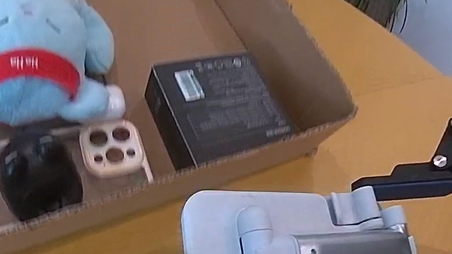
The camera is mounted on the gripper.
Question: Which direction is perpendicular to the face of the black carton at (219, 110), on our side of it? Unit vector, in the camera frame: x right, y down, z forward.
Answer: [0.30, -0.54, -0.79]

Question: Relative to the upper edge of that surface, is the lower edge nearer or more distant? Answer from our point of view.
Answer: nearer

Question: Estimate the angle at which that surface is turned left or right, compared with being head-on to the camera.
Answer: right by 20°

